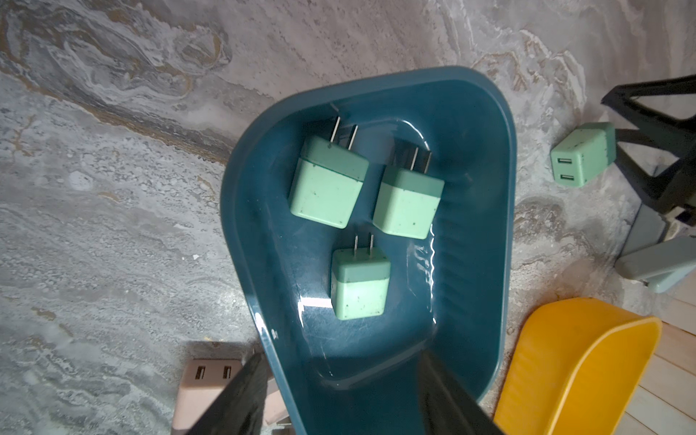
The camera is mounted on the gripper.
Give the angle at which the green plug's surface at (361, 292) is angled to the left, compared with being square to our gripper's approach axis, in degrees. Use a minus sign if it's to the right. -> -17
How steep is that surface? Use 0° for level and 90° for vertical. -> 1 deg.
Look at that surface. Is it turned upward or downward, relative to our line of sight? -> Down.
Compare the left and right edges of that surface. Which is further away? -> Right.
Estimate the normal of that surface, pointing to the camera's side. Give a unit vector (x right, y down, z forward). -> [0.31, 0.27, -0.91]
